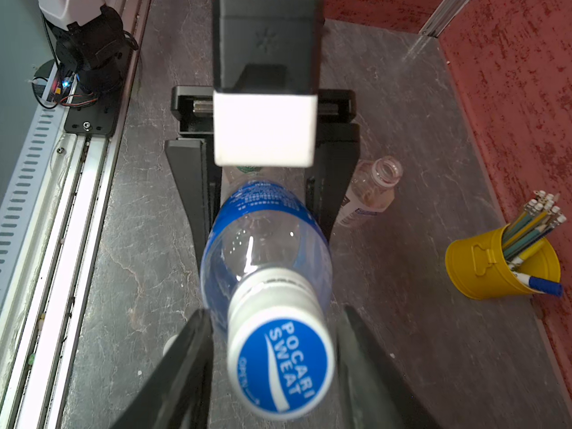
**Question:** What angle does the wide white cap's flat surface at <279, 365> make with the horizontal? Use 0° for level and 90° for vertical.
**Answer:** 31 degrees

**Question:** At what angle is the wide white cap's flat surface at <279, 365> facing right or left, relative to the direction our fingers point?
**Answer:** right by 3 degrees

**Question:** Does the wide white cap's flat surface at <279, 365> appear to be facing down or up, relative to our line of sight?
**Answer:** down

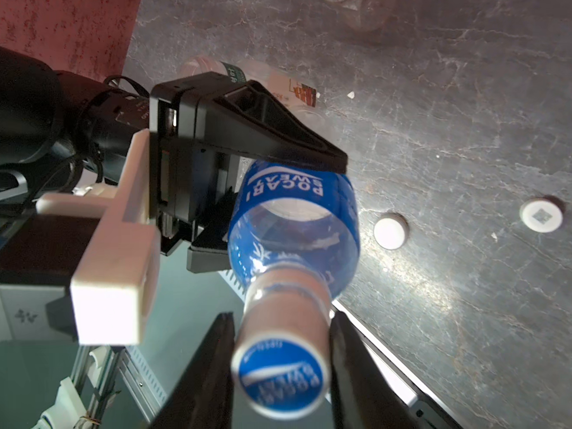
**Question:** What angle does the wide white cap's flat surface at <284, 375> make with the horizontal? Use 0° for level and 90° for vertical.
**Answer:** 27 degrees

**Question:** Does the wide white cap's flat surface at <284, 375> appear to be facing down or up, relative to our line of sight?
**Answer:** down

